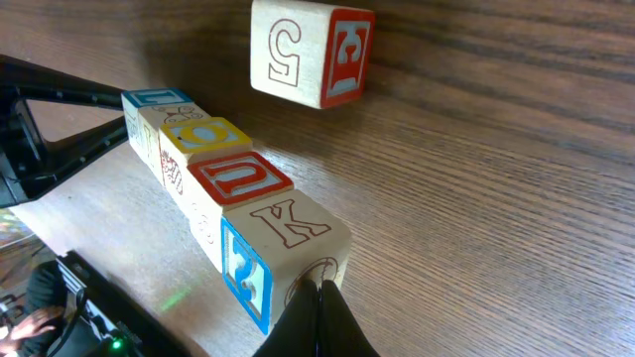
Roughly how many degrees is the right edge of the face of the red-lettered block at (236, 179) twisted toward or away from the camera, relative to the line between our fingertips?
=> away by 7°
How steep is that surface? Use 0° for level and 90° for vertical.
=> 89°
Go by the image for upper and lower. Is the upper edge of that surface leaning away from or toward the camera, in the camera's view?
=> away
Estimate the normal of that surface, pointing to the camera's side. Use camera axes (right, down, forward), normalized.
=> (0.13, -0.84, -0.52)
